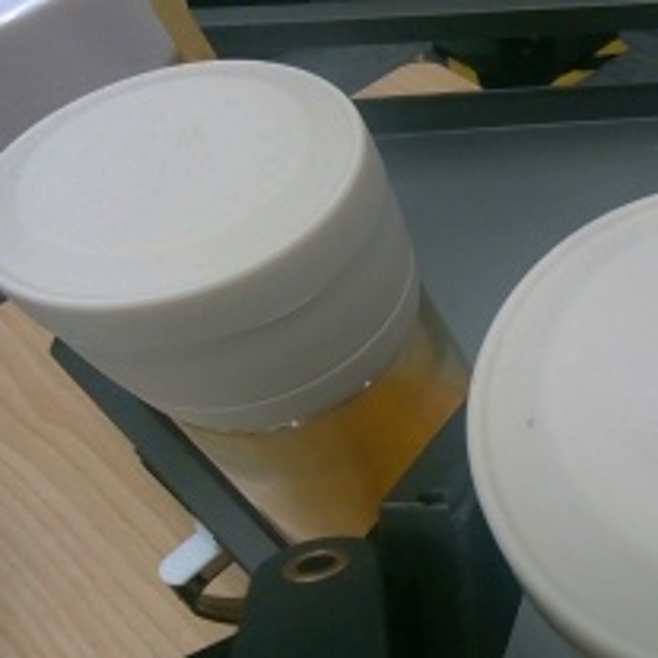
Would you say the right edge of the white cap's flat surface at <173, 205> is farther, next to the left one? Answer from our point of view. Nope.
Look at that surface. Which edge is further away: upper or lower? Upper.
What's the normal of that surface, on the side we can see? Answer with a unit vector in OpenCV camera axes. (-0.34, -0.58, -0.74)
